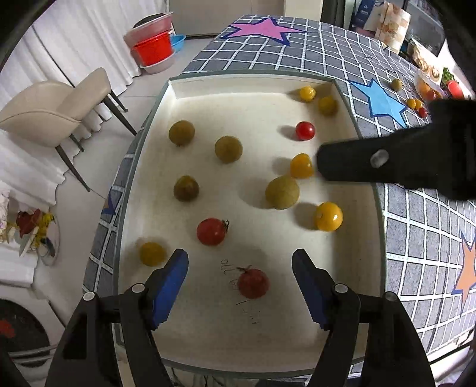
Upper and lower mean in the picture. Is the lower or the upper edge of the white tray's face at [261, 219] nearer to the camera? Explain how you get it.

Normal (right, down, forward): (-0.08, -0.37, -0.93)
Result: Lower.

